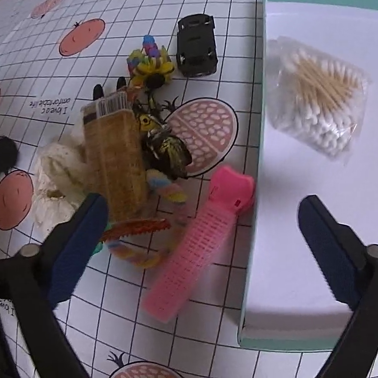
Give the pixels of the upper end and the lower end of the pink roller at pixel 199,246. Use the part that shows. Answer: 241,171 and 154,317
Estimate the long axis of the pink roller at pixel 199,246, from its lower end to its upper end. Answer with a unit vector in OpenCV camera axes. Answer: [0.50, -0.87, 0.08]
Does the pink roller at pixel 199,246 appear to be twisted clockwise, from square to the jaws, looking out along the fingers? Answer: yes
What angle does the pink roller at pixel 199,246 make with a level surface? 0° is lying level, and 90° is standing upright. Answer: 2°
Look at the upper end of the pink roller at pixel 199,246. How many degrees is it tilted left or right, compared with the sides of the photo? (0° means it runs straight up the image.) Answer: right by 30°
